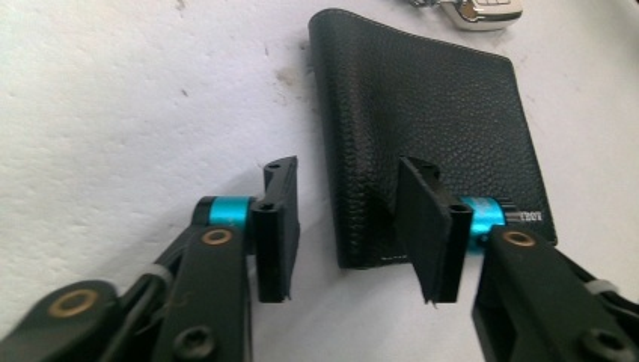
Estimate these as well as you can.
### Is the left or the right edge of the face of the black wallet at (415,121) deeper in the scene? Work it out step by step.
Normal (right, down, forward): (0.39, -0.26, -0.88)
Result: The right edge.

